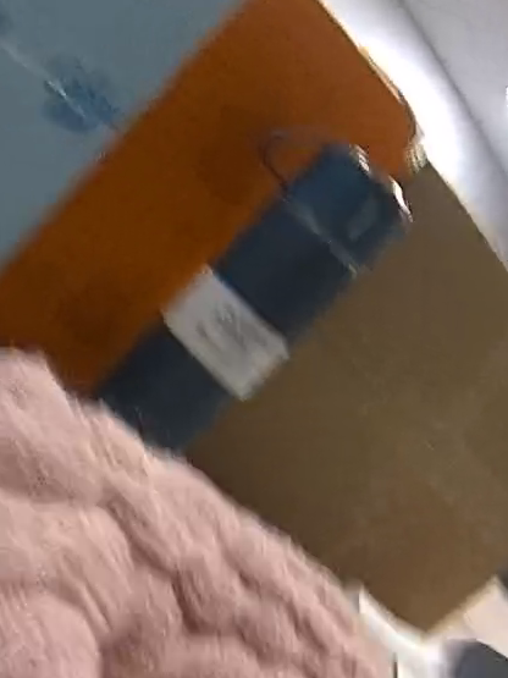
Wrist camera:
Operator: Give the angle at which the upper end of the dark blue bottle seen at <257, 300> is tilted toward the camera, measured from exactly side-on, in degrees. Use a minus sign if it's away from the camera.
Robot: 2
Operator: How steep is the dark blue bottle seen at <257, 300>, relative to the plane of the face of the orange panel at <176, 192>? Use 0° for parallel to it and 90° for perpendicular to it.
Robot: 2 degrees
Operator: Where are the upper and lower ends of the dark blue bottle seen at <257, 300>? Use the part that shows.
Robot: <378, 165> and <133, 434>
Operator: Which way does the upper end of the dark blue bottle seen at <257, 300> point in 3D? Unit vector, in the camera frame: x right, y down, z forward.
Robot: (0.68, -0.73, -0.07)
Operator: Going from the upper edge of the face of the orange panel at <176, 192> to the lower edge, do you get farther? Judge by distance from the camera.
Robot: yes
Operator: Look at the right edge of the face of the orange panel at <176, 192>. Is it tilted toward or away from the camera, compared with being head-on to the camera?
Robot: away from the camera
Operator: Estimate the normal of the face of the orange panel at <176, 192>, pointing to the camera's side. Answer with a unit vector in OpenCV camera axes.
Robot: (0.40, 0.49, -0.77)
